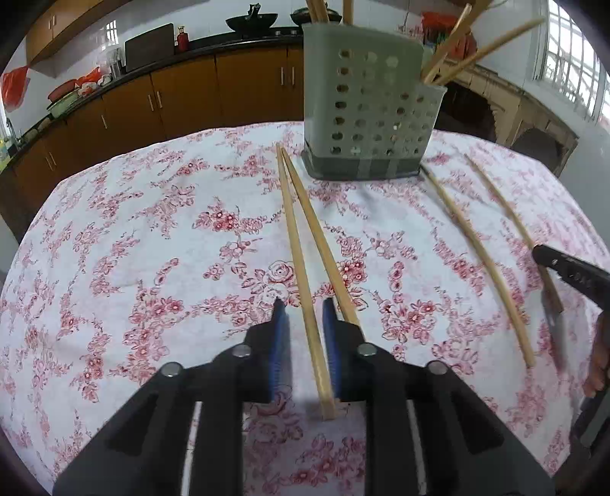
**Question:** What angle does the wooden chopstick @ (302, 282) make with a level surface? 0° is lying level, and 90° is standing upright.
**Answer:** 0 degrees

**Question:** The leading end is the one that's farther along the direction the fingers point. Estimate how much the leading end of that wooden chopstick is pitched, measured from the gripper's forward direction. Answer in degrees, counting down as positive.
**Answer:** -36

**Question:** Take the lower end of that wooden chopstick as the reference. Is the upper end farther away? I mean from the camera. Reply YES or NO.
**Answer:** YES

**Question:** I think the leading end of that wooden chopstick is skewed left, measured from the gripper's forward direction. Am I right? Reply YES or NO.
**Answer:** YES

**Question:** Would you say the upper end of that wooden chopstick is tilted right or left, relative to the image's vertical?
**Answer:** left

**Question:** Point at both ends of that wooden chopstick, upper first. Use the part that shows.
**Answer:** (277, 144) and (330, 419)

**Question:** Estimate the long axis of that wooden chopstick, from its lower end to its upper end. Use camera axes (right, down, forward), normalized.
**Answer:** x=-0.17, y=-0.77, z=0.61

